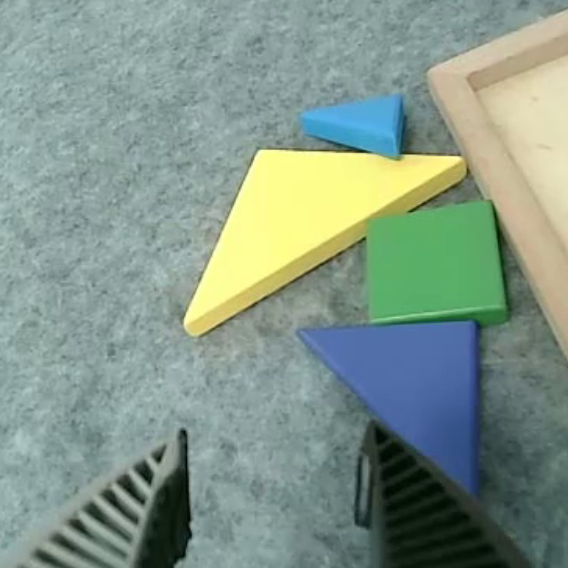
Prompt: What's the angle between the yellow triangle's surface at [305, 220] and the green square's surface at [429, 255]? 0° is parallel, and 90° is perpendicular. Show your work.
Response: Normal (right, down, forward): [-0.30, -0.52, -0.80]
Other normal: [-0.32, -0.53, -0.79]
Result: 1 degree

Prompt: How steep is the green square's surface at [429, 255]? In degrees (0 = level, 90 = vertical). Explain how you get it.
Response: Normal (right, down, forward): [-0.32, -0.53, -0.79]
Up: [-0.32, -0.50, -0.81]
Result: 2 degrees

